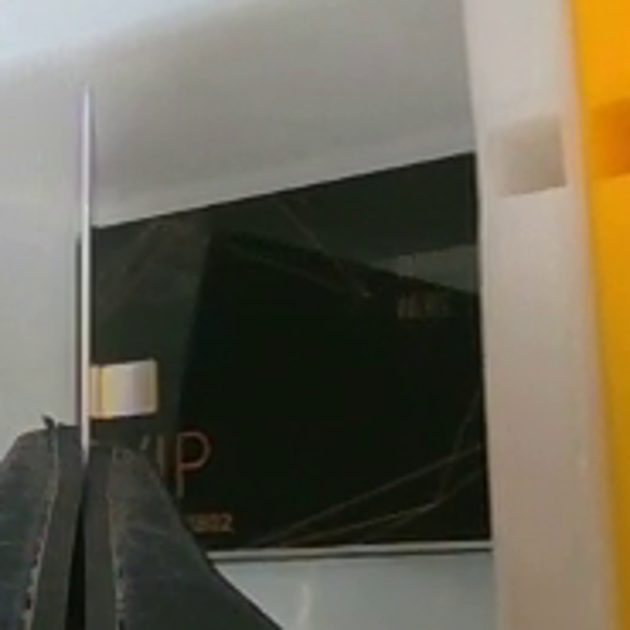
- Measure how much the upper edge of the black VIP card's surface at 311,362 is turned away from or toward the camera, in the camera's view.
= 6° away.
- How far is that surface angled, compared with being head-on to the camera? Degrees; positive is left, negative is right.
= 26
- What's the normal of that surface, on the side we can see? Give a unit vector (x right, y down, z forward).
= (-0.43, -0.13, -0.89)
